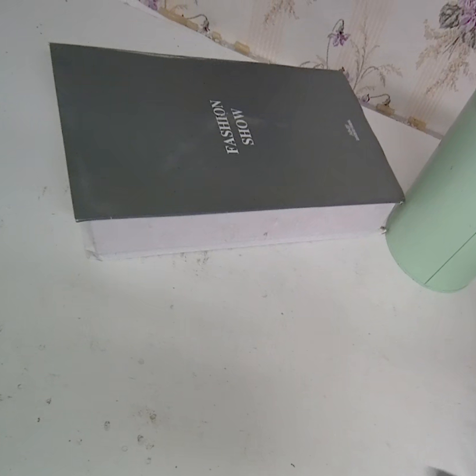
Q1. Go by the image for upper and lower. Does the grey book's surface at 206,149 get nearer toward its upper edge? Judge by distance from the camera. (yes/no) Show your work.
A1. Normal (right, down, forward): [0.16, -0.62, -0.77]
Result: No

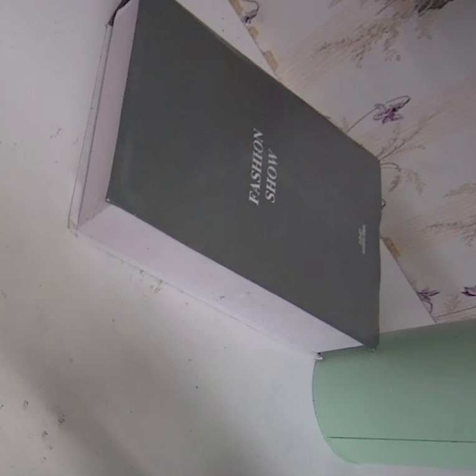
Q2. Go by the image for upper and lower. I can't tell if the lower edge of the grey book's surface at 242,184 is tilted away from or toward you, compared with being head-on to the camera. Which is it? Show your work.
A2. Normal (right, down, forward): [0.79, -0.31, -0.53]
Result: Toward

